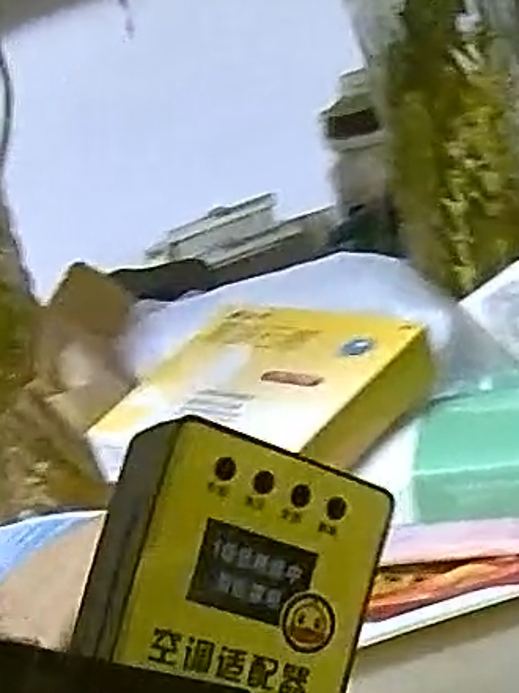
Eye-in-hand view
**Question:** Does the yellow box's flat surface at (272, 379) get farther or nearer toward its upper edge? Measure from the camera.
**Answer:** Farther

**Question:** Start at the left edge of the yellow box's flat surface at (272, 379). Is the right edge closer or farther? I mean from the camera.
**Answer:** Closer

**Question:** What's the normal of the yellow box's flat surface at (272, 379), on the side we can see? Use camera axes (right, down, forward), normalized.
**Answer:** [-0.28, -0.83, -0.47]

